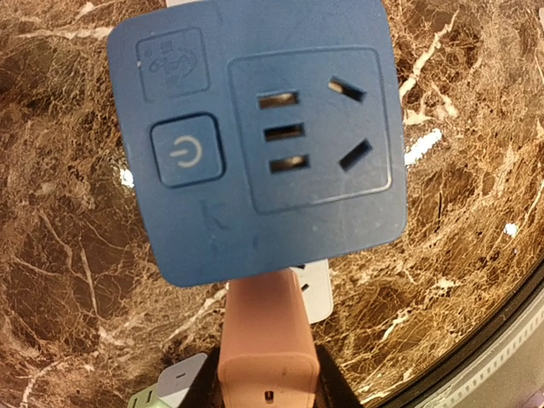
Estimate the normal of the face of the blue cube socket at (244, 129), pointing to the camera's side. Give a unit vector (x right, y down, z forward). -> [0.15, 0.27, -0.95]
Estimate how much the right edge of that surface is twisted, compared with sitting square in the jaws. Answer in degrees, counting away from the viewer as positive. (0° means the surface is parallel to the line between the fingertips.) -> 8
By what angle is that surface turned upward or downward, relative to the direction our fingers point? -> 7 degrees upward.
